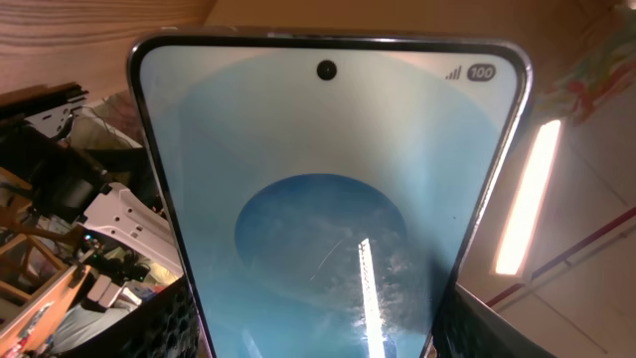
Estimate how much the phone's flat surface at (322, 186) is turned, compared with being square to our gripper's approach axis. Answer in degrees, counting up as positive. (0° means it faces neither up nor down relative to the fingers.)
-4
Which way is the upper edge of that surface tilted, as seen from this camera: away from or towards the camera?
towards the camera
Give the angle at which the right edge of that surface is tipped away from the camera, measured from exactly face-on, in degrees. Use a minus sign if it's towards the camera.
-2
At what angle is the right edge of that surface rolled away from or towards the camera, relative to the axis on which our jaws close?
towards the camera by 2 deg
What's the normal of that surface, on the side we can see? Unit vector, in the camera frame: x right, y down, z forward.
[-0.04, 0.50, -0.87]
